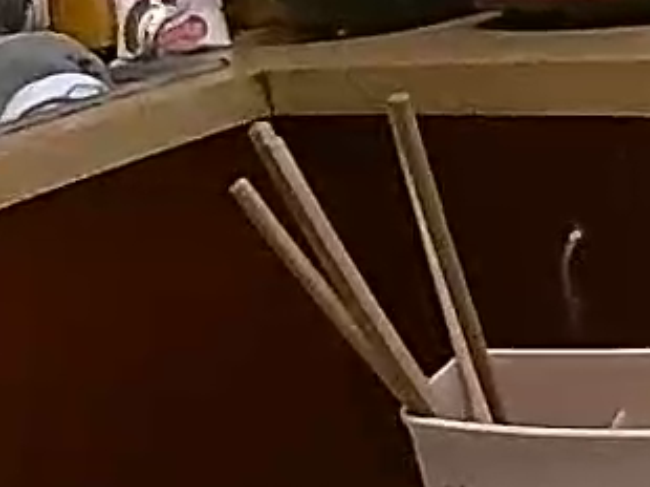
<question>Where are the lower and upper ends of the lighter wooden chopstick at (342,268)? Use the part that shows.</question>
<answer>(434,411) and (256,123)</answer>
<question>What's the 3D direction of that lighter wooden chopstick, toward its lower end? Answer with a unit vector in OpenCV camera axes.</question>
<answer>[0.53, 0.83, 0.20]</answer>
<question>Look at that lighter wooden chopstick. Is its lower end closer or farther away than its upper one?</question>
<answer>farther away</answer>
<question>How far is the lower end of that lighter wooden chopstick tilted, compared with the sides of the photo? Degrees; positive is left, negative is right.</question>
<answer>-32</answer>
